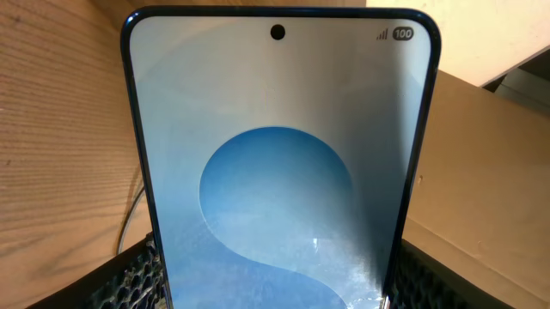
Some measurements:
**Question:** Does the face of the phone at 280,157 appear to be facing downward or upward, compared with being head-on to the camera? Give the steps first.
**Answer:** Normal (right, down, forward): [-0.03, 0.34, -0.94]
Result: down

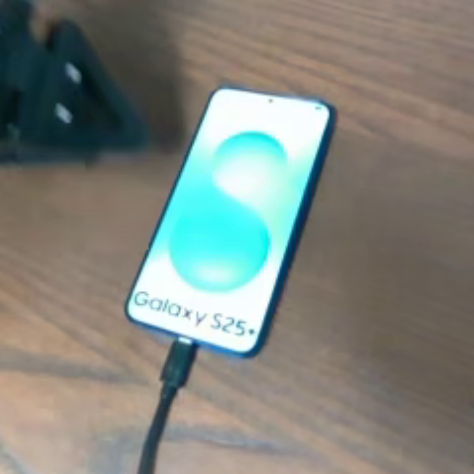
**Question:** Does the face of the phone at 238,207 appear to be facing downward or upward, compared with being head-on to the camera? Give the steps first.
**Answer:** Normal (right, down, forward): [-0.07, -0.44, -0.90]
Result: up

